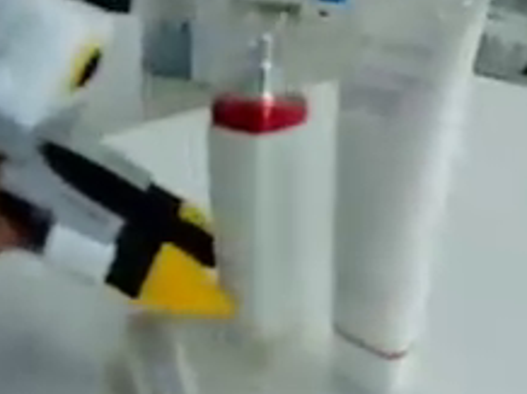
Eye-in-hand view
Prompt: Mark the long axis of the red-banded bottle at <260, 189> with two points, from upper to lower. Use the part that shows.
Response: <261, 32> and <273, 345>

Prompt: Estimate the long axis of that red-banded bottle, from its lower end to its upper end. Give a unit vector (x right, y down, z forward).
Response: (-0.04, -0.93, -0.36)

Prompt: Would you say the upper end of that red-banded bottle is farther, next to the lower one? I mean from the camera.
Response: no

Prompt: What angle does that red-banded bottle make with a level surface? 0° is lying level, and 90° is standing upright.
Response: 86°

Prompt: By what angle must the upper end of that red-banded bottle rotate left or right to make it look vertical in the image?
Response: turn it right by 2°

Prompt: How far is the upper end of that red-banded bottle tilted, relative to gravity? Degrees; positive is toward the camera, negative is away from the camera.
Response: -4

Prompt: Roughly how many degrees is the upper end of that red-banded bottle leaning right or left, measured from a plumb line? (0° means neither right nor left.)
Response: left by 1°

